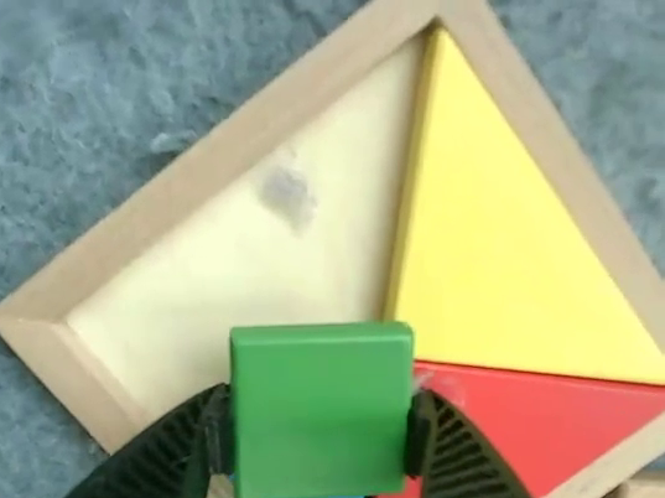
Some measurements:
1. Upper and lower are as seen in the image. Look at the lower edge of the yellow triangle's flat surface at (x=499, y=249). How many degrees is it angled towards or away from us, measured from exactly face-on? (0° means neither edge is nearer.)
Away by 5°.
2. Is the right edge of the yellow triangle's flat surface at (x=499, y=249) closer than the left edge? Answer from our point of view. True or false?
False.
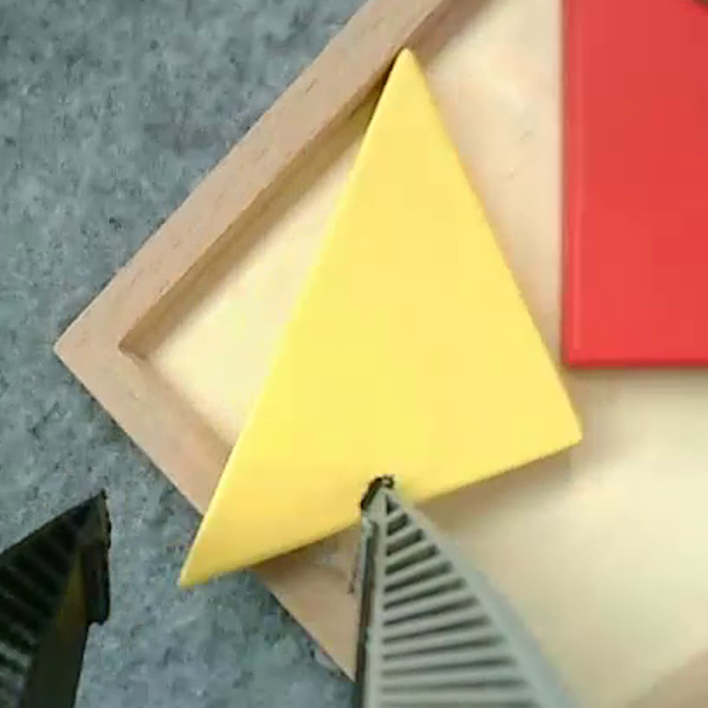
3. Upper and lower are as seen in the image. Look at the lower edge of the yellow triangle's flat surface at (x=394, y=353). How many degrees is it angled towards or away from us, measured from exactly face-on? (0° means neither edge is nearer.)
Towards by 6°.
